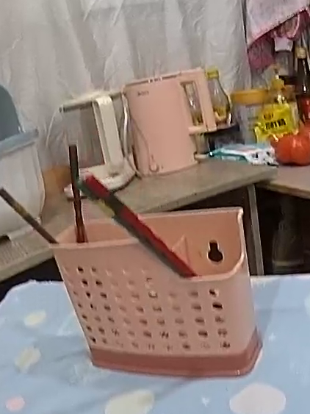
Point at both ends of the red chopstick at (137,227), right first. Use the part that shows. (191,279) and (83,177)
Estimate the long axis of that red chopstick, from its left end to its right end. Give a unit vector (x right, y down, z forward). [0.60, 0.63, 0.49]
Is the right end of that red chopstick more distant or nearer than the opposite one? more distant
